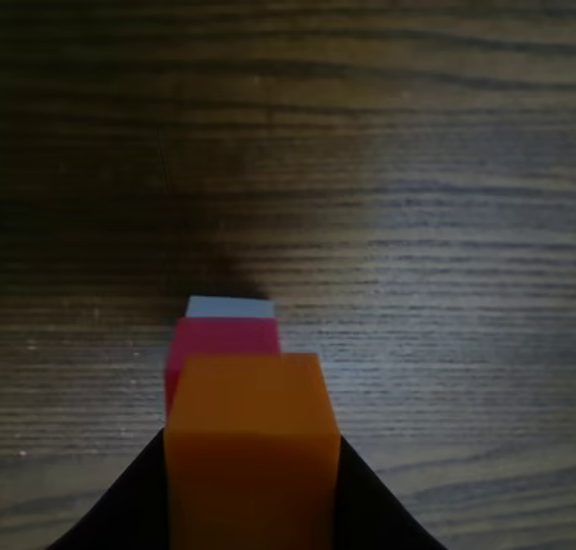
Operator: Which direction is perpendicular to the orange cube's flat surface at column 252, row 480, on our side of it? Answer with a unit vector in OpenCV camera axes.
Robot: (0.11, 0.18, -0.98)
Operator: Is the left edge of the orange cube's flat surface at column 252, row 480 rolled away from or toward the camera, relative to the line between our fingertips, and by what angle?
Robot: toward by 5°
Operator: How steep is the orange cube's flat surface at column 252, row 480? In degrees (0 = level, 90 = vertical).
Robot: 7°
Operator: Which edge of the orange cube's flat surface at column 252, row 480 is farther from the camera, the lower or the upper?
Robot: lower
